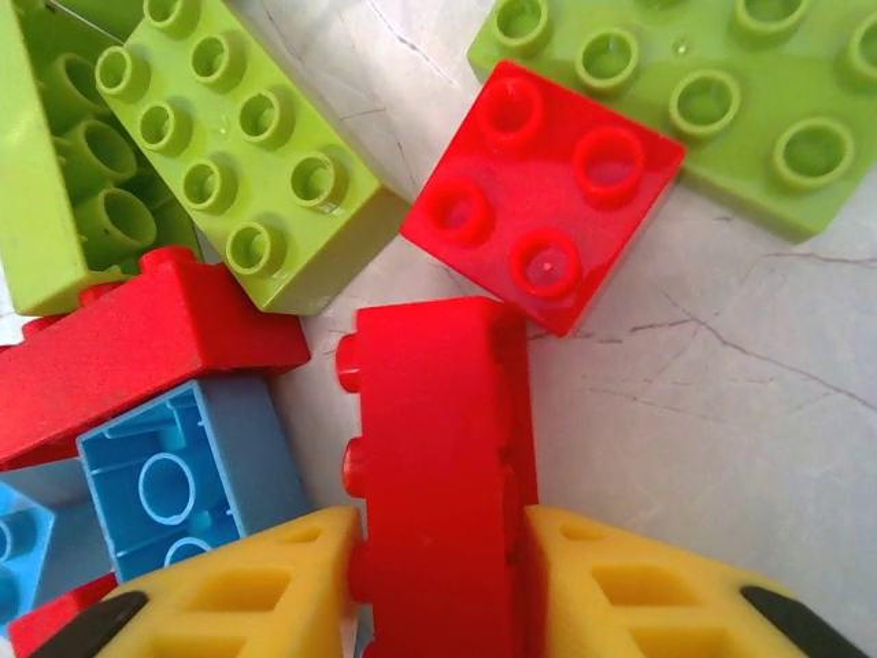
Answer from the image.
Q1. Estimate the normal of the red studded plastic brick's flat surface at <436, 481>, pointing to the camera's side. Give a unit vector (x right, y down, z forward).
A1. (-0.22, -0.01, -0.97)

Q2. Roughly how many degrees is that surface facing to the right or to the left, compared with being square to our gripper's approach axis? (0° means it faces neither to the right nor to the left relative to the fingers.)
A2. 14° left

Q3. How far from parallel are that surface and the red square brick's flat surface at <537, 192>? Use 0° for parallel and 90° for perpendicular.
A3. 6°

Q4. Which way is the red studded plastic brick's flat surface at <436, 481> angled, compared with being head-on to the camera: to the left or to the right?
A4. left

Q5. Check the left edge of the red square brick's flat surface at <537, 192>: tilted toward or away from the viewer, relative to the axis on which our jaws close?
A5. away

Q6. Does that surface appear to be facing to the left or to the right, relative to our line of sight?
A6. left

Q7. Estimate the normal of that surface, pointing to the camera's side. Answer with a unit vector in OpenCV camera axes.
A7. (-0.32, -0.03, -0.95)

